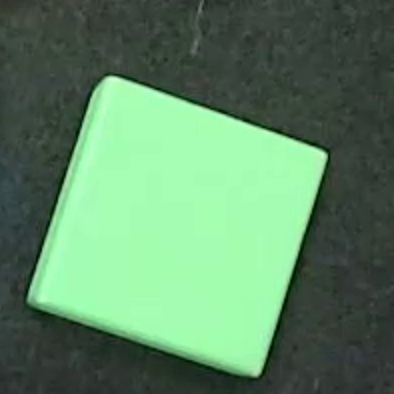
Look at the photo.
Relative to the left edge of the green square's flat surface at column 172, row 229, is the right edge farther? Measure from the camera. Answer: Yes
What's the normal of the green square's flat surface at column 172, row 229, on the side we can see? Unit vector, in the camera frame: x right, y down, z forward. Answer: (0.32, -0.16, -0.93)
